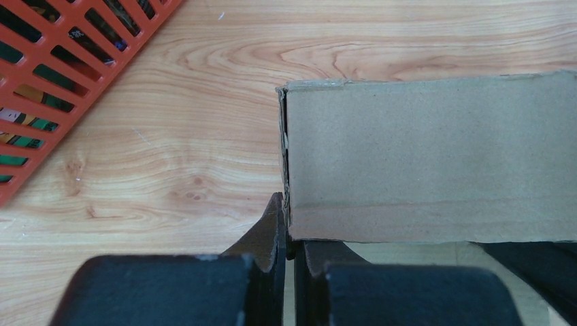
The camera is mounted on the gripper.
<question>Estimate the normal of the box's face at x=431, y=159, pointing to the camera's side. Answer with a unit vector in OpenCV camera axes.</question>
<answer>x=-0.08, y=-0.27, z=-0.96</answer>
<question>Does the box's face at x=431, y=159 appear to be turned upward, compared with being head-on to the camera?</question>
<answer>yes</answer>
